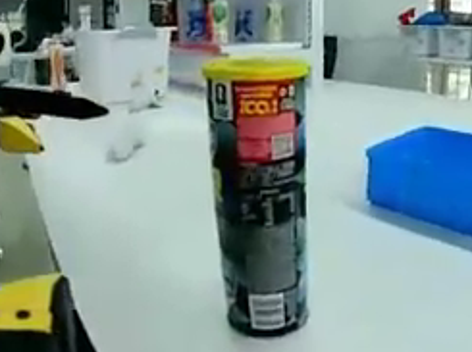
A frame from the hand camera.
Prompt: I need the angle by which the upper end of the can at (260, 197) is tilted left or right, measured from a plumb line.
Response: 1 deg right.

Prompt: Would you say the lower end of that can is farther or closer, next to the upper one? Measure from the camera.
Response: Farther.

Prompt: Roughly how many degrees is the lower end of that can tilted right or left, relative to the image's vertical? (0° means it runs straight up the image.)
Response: 2 deg right.

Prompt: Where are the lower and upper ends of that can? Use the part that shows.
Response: (266, 336) and (258, 57)

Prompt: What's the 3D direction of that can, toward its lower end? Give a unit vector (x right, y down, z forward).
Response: [0.04, 0.93, 0.37]

